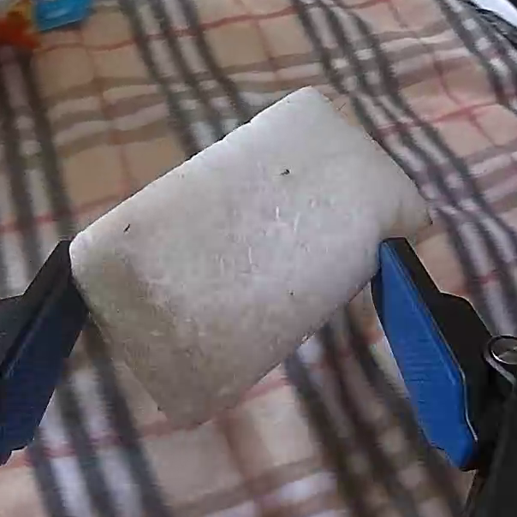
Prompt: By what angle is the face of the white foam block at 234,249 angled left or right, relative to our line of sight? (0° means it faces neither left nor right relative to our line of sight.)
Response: 9 degrees right.

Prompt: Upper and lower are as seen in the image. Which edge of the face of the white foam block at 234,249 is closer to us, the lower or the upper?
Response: Lower.

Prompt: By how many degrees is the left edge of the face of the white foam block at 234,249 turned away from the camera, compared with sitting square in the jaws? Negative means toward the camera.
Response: -7

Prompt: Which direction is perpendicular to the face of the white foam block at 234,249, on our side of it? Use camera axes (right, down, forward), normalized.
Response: (0.20, -0.29, -0.94)

